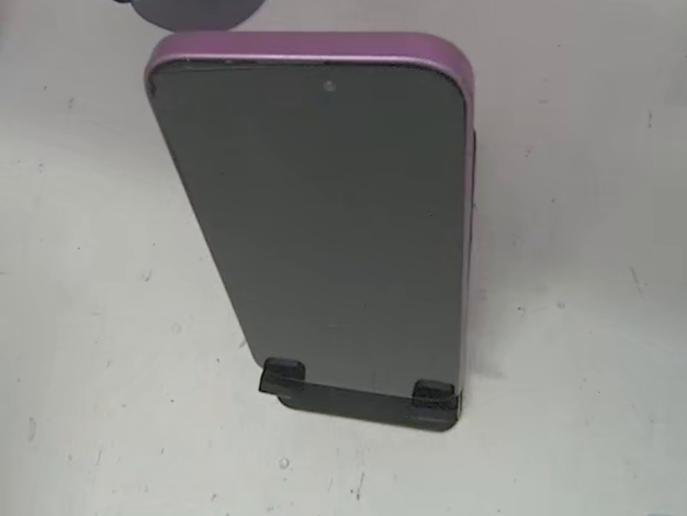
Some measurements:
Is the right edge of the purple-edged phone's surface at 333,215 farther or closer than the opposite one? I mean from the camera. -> closer
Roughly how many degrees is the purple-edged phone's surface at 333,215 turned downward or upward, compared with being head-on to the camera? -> 56° down
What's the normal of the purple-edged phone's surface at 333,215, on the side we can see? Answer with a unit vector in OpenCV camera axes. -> [-0.12, 0.85, -0.51]
